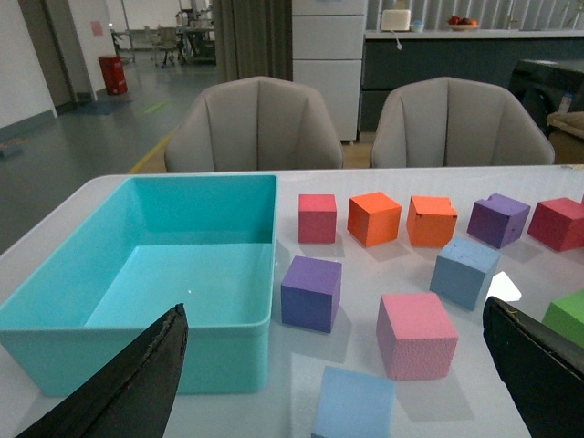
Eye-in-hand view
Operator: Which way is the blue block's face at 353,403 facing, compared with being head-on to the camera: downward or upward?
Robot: Up
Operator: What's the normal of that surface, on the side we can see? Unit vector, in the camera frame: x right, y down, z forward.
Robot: x=-0.02, y=-0.87, z=-0.50
